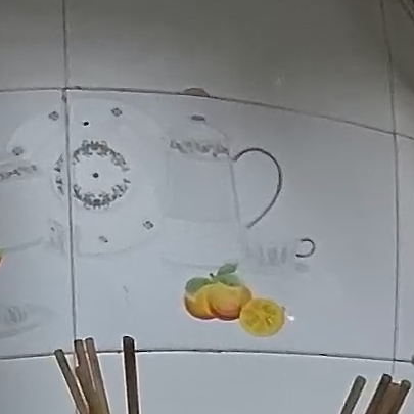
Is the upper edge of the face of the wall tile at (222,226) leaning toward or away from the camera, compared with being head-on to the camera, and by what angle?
6 degrees away
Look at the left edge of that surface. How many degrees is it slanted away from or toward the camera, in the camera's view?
21 degrees toward
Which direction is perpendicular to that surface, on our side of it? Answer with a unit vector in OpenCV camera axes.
[0.33, -0.14, -0.93]
